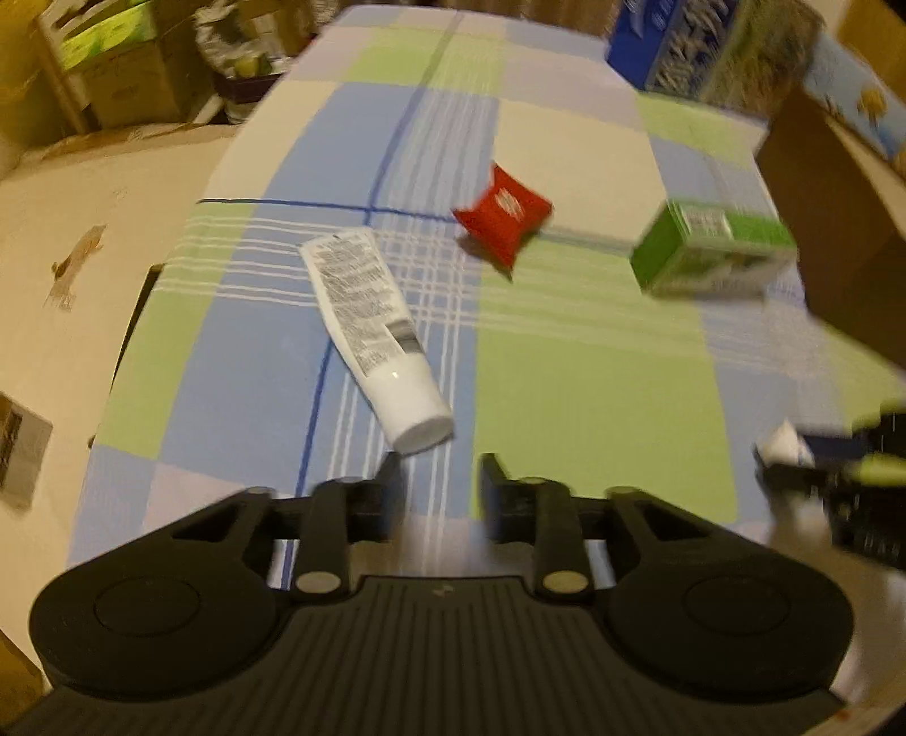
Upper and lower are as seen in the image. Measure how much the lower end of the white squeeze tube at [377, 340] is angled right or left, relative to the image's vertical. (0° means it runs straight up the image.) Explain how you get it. Ends: lower [424, 450]; upper [333, 230]
Result: right by 23 degrees
